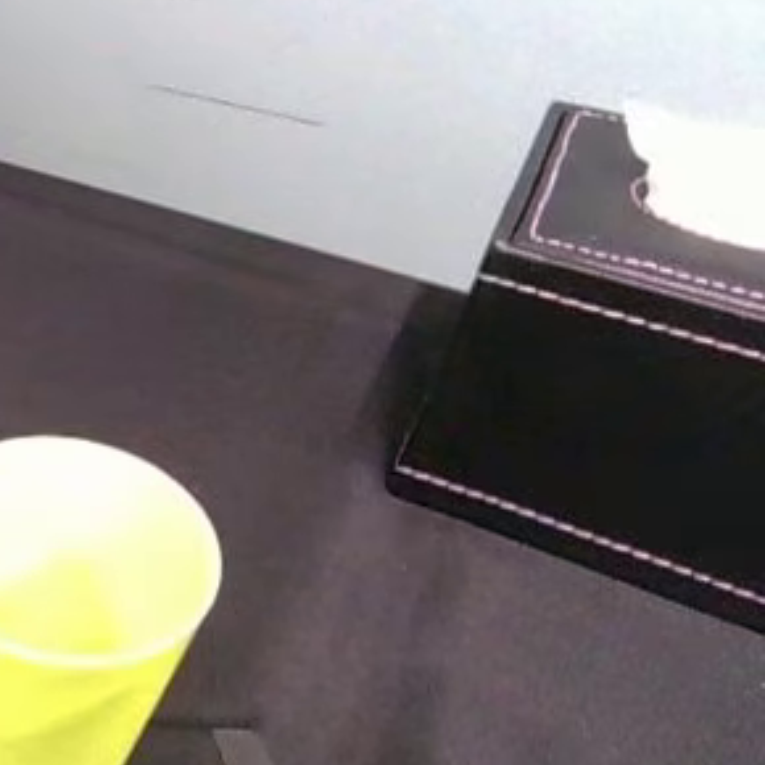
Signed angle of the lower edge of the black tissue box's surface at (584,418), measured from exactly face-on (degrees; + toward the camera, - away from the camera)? -33
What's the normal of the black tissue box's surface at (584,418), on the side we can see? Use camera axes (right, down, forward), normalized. (-0.23, 0.51, -0.83)
